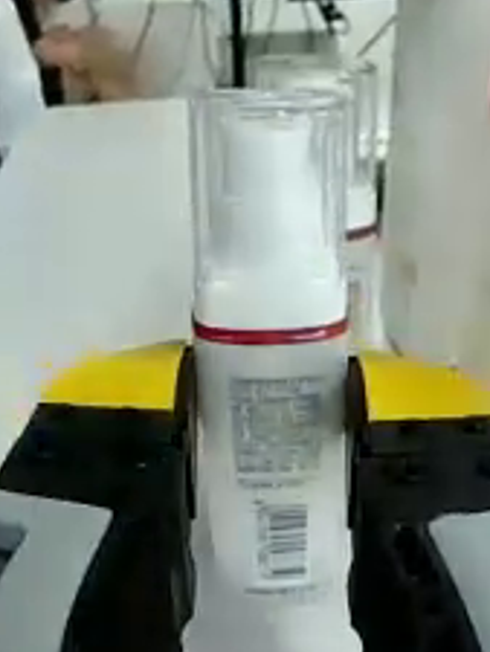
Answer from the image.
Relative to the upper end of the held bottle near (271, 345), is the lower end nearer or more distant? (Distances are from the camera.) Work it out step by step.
Ends: lower (277, 597); upper (266, 87)
Axis, upper to lower (right, down, forward): [0.03, 0.89, 0.45]
Result: more distant
